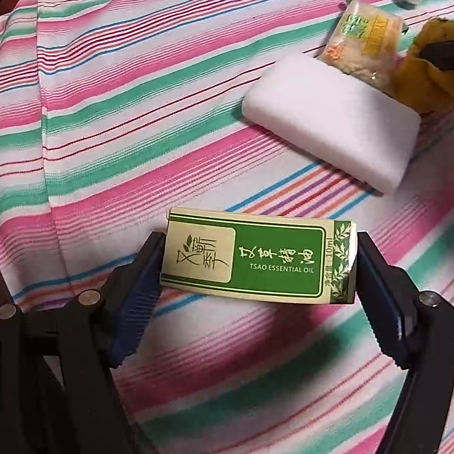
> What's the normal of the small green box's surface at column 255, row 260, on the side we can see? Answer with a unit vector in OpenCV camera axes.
(-0.15, -0.19, -0.97)
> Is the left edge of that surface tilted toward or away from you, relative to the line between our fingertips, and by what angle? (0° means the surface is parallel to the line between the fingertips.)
4 degrees away
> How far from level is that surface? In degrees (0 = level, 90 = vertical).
9 degrees
